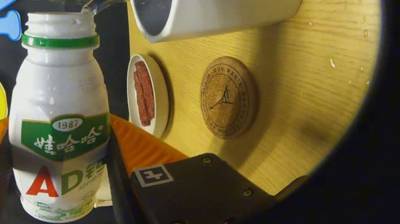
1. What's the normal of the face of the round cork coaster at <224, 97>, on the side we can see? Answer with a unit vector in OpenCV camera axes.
[-0.82, 0.18, -0.55]
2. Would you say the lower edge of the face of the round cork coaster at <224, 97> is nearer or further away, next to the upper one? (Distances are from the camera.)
Further away
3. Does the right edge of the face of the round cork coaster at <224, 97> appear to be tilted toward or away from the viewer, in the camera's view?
Toward
